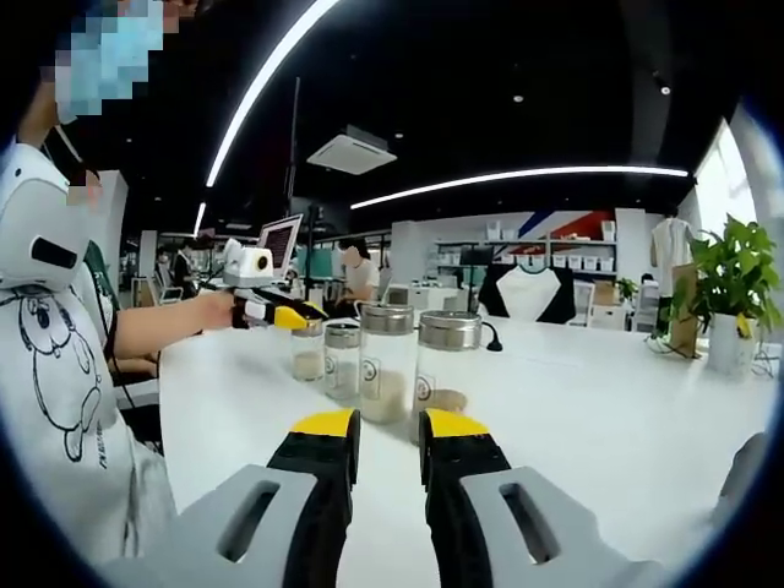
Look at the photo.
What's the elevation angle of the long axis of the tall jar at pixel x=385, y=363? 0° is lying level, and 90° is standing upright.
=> 88°
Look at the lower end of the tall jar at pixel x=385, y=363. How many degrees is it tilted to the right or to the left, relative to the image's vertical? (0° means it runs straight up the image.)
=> left by 4°
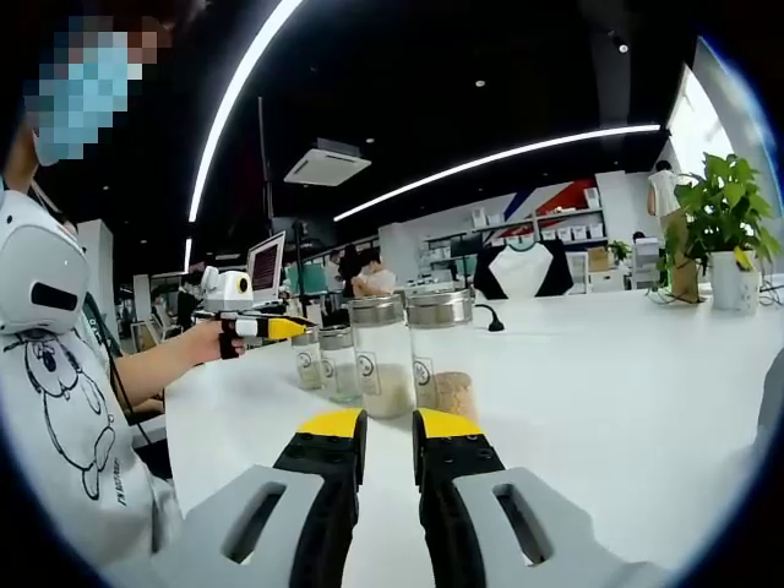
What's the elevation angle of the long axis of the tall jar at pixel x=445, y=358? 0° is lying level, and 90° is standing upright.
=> 88°
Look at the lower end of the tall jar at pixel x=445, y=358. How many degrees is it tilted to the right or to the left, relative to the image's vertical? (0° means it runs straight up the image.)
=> right by 5°
